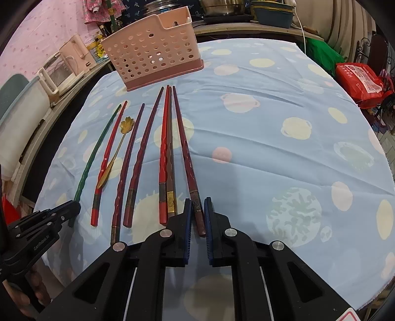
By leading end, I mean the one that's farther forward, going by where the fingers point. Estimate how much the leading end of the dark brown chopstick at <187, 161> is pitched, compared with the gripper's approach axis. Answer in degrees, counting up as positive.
41
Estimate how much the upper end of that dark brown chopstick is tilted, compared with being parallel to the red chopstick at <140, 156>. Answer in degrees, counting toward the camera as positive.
-4
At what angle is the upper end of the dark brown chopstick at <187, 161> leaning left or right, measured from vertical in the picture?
left by 11 degrees
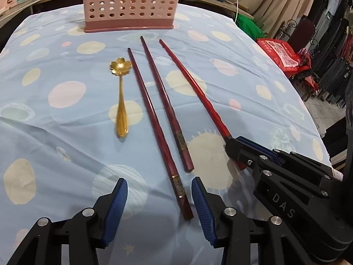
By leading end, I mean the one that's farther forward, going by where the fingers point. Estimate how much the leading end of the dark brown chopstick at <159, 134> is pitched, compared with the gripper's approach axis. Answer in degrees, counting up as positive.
48
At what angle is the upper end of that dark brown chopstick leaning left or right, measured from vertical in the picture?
left by 19 degrees
